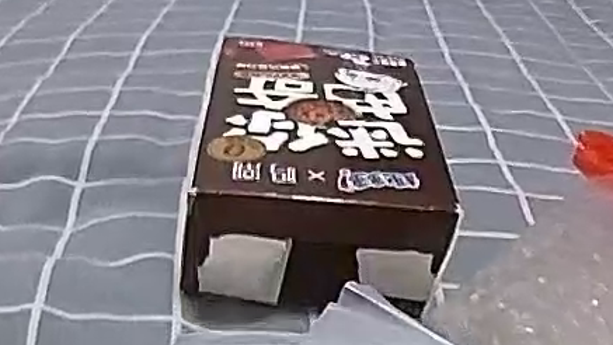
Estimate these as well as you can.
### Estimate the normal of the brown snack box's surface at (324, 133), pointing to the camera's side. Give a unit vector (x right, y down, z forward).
x=0.11, y=-0.87, z=-0.48

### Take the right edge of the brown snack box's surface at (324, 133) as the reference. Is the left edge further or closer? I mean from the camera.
closer

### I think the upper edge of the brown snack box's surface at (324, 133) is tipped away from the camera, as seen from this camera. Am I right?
yep

